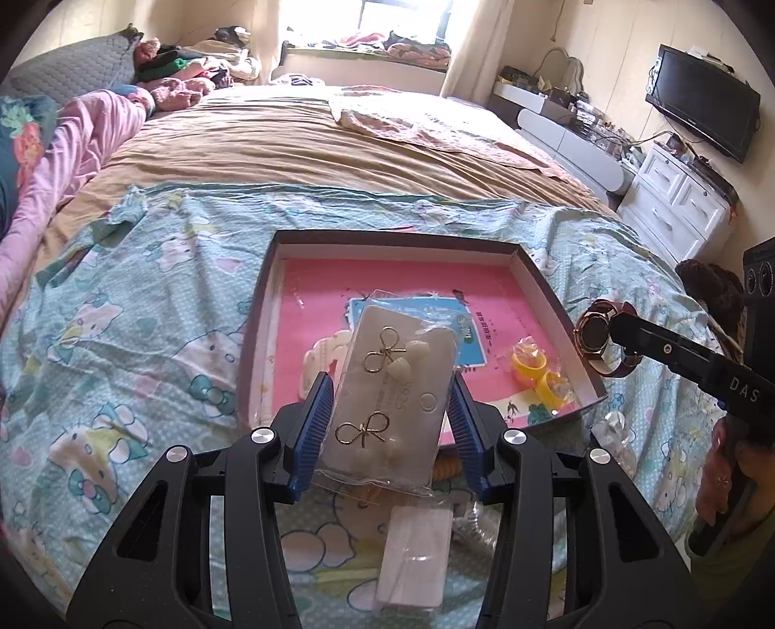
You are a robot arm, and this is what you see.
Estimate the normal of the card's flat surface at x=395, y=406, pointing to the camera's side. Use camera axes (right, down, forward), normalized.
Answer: x=0.13, y=-0.43, z=-0.89
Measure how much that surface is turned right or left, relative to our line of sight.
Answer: right by 9°
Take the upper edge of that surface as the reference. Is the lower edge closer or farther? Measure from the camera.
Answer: closer
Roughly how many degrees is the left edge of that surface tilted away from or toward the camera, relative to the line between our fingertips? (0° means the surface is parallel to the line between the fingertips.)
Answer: toward the camera by 7°
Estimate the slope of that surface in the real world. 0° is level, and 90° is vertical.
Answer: 14°
